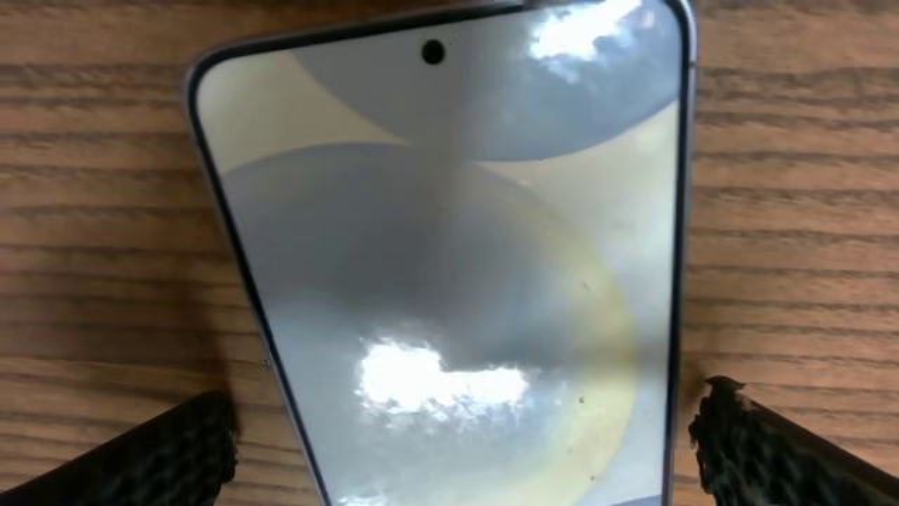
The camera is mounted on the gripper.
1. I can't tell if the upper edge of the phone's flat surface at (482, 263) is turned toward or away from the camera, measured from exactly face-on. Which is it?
Toward.
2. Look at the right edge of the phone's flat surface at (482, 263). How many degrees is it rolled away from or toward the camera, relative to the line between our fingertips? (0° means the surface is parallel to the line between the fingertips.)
0°.
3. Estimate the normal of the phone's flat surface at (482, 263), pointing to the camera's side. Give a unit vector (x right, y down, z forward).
[0.00, 0.35, -0.94]
